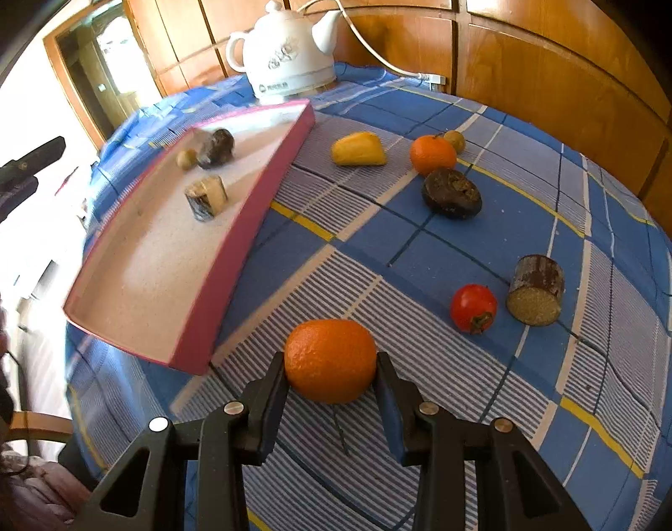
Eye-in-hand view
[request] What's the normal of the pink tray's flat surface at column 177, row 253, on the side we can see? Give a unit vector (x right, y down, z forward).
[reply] (-0.12, -0.57, -0.82)
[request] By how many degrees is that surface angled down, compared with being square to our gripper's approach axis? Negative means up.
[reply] -44
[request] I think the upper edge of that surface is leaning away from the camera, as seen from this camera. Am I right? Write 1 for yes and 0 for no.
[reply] 1
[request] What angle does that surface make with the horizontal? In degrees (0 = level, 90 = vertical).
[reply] 2 degrees
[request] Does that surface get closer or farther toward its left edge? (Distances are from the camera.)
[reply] farther
